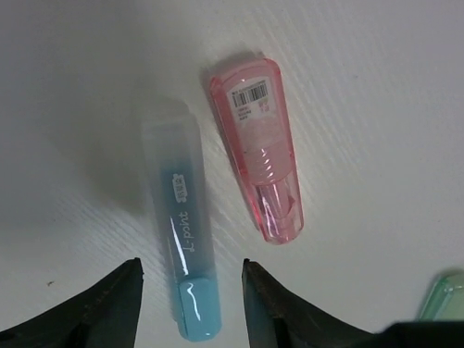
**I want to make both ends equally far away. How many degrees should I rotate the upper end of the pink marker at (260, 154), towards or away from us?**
turn it away from us by 26 degrees

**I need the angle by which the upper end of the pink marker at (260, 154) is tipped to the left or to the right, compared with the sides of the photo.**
to the left by 14 degrees

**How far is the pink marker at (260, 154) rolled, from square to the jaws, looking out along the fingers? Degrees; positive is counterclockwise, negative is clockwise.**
18

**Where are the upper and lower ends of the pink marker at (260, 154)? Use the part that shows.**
(236, 59) and (282, 244)

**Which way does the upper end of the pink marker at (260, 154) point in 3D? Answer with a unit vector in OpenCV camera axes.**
(-0.26, -0.86, -0.45)

